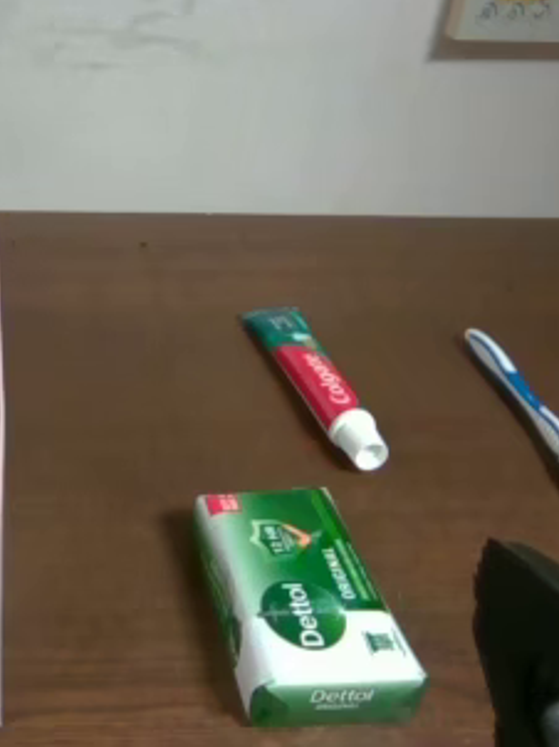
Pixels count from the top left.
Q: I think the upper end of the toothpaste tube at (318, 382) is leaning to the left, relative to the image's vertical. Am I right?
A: Yes
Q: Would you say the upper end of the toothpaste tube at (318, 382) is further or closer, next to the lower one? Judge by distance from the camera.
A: Further
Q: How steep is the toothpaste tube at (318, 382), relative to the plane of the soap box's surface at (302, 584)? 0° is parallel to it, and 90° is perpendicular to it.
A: 3 deg
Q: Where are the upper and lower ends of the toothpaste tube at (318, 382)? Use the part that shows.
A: (262, 302) and (377, 467)
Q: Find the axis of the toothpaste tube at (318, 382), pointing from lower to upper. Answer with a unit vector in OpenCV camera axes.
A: [-0.32, -0.53, 0.79]
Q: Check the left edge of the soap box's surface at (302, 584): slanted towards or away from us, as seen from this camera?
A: Towards
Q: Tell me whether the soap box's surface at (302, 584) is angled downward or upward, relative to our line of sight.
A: Up
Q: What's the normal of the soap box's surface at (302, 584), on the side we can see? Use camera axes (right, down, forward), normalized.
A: [0.17, -0.82, -0.54]
